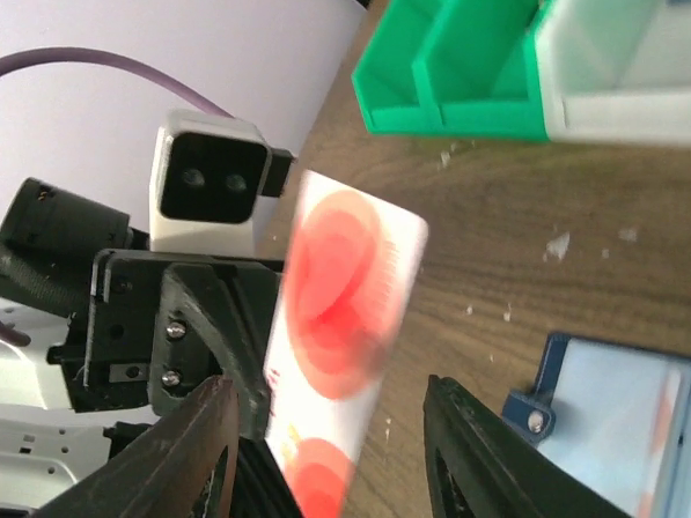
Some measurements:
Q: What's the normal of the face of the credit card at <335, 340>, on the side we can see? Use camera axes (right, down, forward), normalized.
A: (-0.78, -0.09, -0.61)
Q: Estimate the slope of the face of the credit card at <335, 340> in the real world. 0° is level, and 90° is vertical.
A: 17°
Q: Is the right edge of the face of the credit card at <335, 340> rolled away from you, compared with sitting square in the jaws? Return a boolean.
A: false
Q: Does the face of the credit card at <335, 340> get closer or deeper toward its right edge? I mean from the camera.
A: closer
